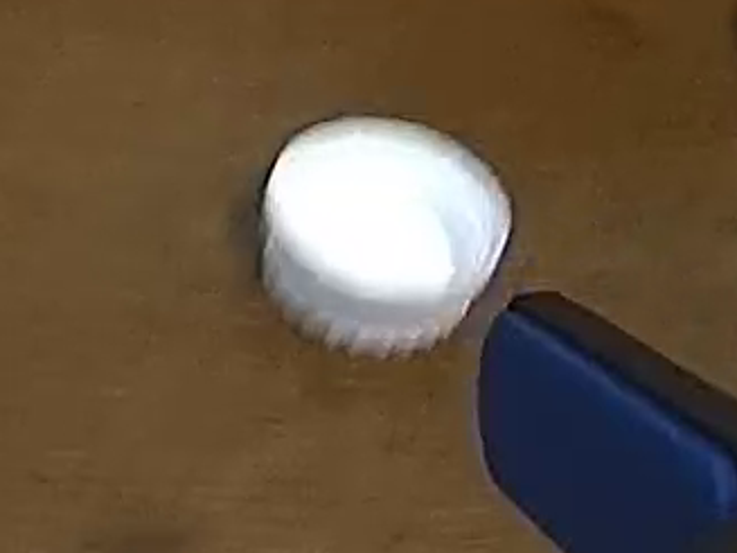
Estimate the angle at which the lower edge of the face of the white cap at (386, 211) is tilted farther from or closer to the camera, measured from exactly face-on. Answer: Closer by 45°
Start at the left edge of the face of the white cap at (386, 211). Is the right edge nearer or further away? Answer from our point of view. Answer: Further away
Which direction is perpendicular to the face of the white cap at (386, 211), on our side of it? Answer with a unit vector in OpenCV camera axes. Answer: x=0.25, y=-0.65, z=-0.72
